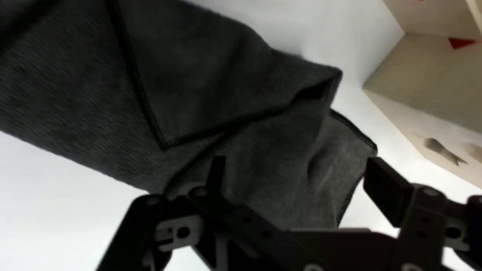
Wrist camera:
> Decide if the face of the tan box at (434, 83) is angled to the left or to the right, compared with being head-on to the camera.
Left
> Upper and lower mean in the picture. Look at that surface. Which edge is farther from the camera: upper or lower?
Upper
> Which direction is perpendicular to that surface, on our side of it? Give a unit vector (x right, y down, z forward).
[-0.80, -0.38, -0.47]
